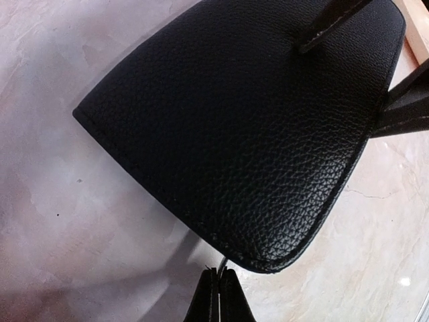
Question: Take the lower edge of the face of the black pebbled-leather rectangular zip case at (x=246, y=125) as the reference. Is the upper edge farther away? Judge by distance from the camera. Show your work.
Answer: Normal (right, down, forward): x=0.08, y=-0.26, z=-0.96
Result: yes

